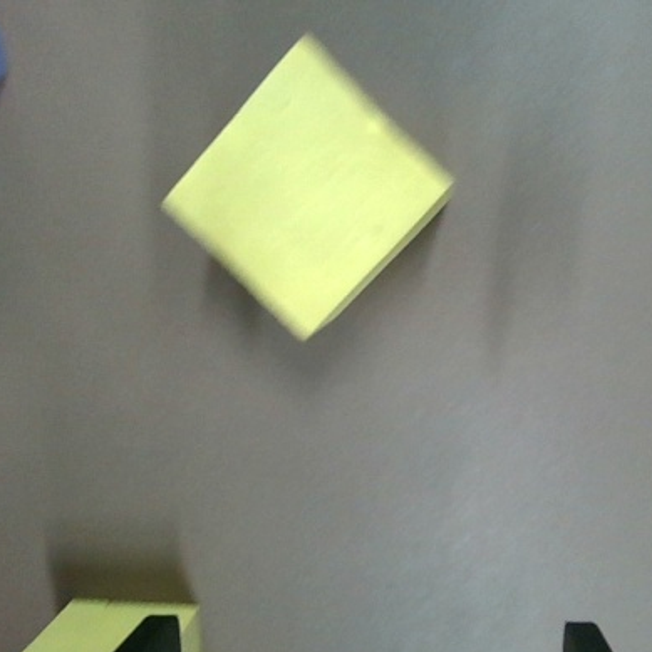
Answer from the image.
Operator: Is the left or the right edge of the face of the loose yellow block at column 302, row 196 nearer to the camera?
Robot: the right edge
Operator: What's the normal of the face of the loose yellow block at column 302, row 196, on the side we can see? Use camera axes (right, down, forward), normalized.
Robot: x=-0.16, y=0.13, z=-0.98
